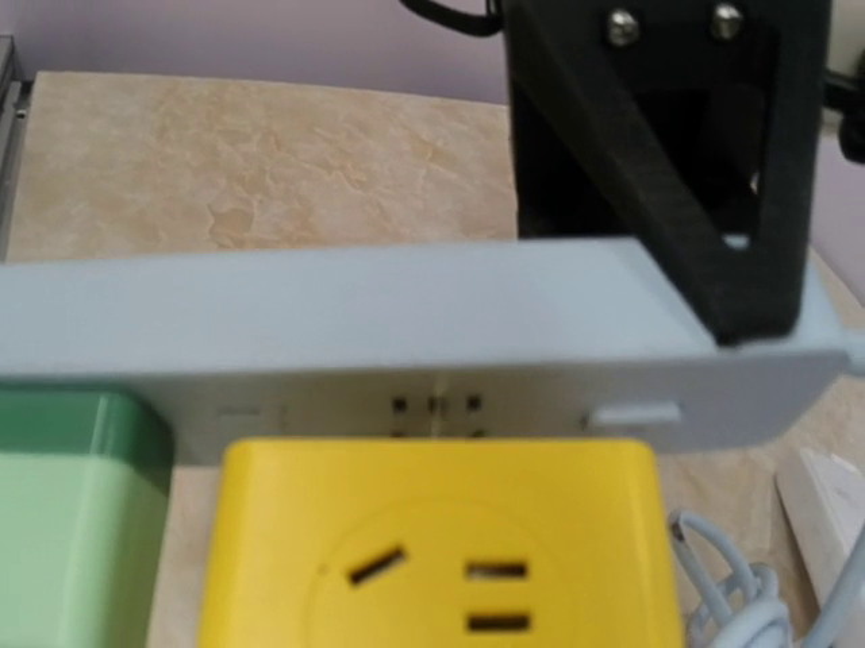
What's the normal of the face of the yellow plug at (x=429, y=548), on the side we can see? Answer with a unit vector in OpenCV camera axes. x=0.01, y=-0.55, z=-0.83
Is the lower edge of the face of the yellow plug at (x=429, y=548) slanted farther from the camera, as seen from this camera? No.
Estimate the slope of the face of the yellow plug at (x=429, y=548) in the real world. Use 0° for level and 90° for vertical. 20 degrees.
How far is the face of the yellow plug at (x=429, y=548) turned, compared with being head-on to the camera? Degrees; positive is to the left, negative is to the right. 0
